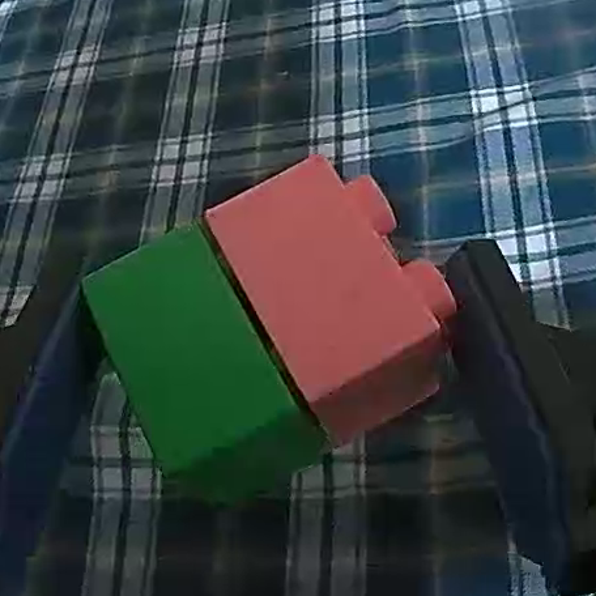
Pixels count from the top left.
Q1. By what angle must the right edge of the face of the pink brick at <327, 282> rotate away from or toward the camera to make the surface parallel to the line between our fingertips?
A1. turn it 7° away from the camera

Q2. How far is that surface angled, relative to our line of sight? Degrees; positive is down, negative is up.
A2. -23

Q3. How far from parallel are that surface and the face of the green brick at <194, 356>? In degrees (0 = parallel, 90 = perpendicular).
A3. 3°

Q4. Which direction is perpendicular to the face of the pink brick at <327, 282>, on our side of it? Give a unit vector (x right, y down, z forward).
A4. x=-0.10, y=-0.37, z=-0.92

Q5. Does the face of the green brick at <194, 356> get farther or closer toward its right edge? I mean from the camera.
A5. closer

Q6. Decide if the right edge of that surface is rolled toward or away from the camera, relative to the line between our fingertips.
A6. toward

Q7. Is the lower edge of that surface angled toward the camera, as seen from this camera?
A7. yep

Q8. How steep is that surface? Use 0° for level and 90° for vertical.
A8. 9°

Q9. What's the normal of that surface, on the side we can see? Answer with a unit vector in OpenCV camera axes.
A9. x=-0.14, y=-0.35, z=-0.93

